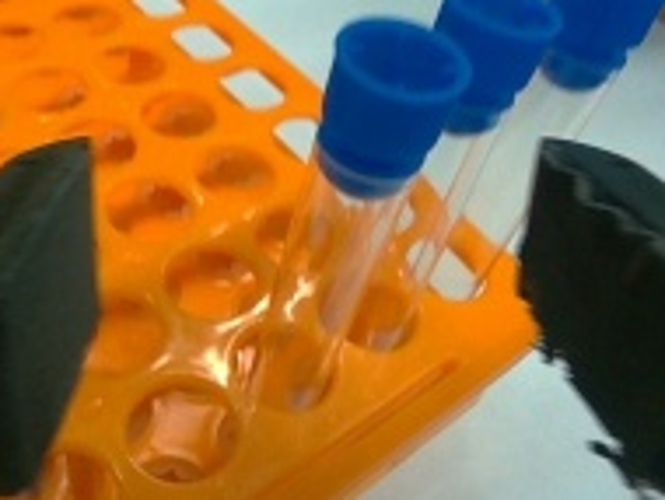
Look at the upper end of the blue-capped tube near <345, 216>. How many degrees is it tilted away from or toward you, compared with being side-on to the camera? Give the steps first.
Ends: upper <414, 25>; lower <275, 408>
Axis, lower to upper (right, down, forward): (0.23, -0.62, -0.75)
Result: Toward me by 51 deg
